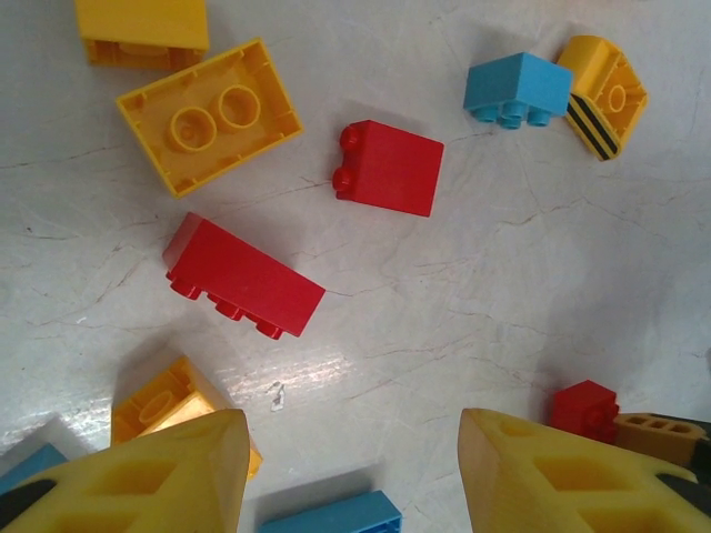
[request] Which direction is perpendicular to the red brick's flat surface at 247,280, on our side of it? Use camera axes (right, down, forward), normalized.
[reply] [0.46, 0.19, -0.86]
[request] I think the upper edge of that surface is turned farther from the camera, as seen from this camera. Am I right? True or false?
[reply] false
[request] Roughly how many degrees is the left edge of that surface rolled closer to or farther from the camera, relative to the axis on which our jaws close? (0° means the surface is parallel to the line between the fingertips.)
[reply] 27 degrees closer
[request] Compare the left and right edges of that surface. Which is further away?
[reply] right
